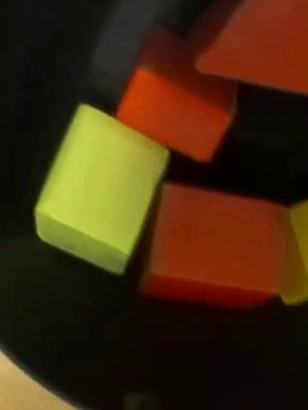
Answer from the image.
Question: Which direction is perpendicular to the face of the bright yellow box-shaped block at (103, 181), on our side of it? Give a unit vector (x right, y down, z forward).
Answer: x=0.24, y=-0.13, z=-0.96

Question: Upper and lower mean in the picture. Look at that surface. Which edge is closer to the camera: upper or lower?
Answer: The lower edge.

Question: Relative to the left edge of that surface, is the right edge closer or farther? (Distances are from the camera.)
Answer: Farther.

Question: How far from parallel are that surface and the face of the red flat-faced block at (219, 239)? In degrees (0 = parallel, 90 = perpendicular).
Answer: 9 deg.

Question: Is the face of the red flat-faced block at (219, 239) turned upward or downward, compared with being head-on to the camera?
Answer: Upward.

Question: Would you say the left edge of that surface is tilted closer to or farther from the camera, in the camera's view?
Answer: Closer to the camera.

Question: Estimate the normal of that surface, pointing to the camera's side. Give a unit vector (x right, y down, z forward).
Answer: x=0.12, y=-0.22, z=-0.97

